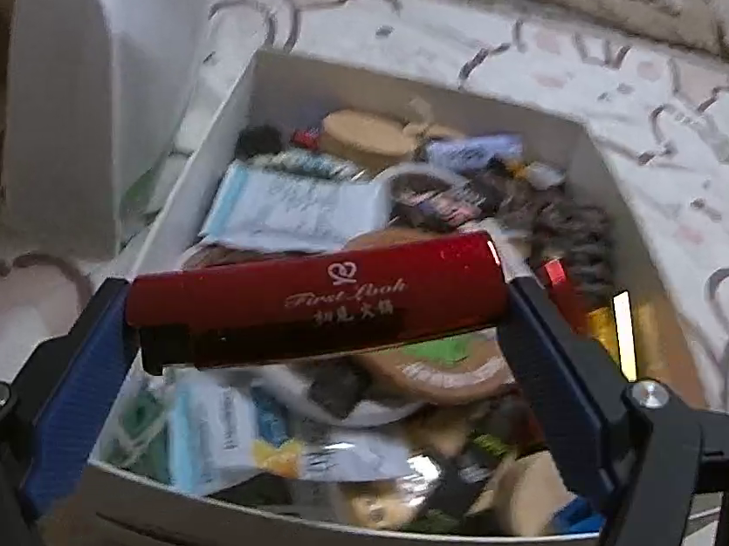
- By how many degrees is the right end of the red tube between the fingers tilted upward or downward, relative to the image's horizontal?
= up by 7 deg
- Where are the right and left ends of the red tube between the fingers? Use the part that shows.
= [504, 277] and [127, 326]
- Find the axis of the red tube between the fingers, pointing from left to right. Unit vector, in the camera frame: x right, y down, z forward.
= x=0.98, y=-0.14, z=0.11
